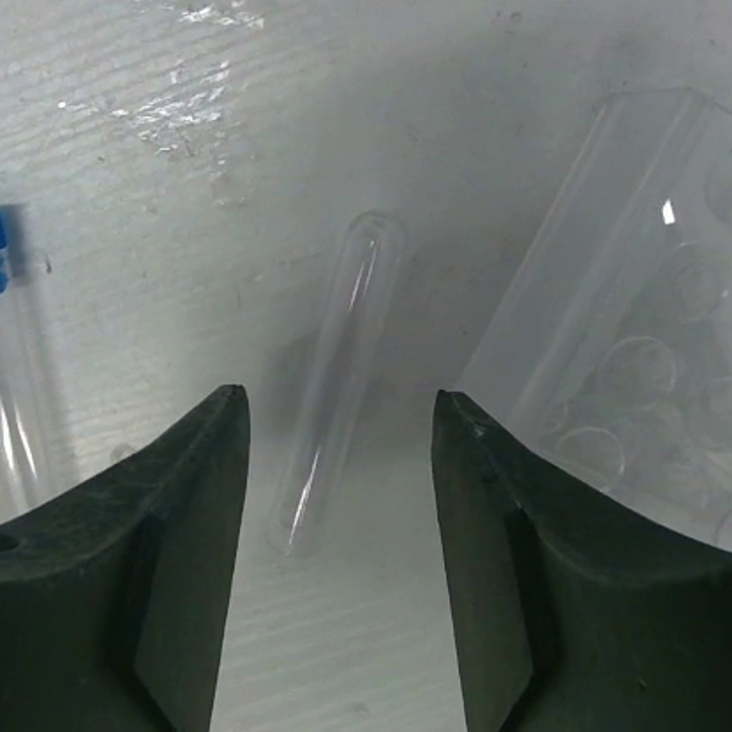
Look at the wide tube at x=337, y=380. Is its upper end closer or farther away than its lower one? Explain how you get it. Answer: Ends: upper x=383, y=213; lower x=289, y=554
Axis, lower to upper (right, down, forward): x=0.26, y=-0.92, z=-0.29
Result: Closer
